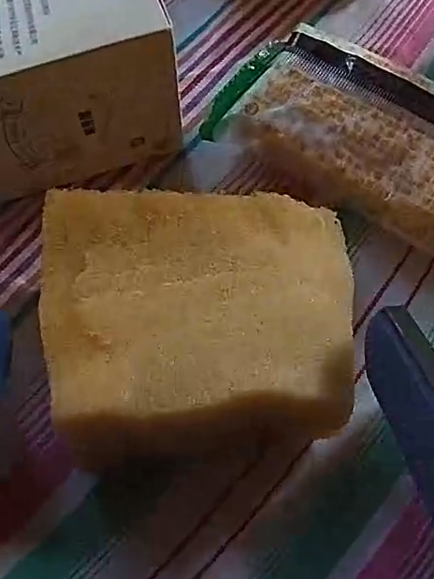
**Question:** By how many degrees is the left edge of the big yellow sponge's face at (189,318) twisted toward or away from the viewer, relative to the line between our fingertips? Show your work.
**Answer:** Normal (right, down, forward): (0.08, -0.49, -0.87)
Line between the fingertips: (1.00, 0.00, 0.07)
Result: toward by 1 deg

